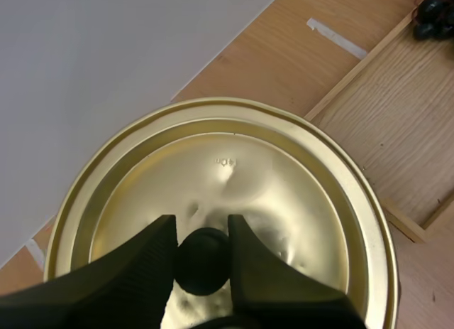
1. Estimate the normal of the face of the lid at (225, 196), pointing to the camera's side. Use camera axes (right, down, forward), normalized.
(-0.14, -0.16, -0.98)
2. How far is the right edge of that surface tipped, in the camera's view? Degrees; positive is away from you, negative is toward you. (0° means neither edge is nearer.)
-8
